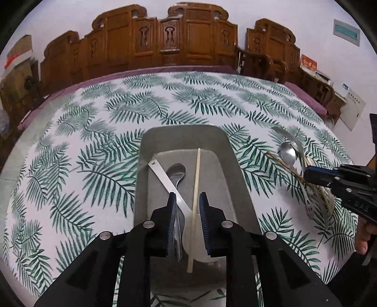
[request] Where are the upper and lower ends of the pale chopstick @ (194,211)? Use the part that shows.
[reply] (198,148) and (189,272)
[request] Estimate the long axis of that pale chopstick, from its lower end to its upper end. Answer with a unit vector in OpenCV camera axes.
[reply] (0.09, -0.69, 0.71)
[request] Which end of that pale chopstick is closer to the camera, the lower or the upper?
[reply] The lower end.
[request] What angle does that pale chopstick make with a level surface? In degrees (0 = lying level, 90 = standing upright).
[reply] 3°.
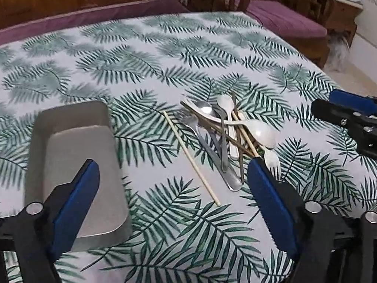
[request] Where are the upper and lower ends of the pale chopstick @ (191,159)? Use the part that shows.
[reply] (163,111) and (218,206)
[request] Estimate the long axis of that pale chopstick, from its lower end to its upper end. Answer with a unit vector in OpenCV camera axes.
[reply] (-0.43, -0.72, 0.54)
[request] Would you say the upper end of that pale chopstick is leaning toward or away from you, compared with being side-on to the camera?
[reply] Away from me.
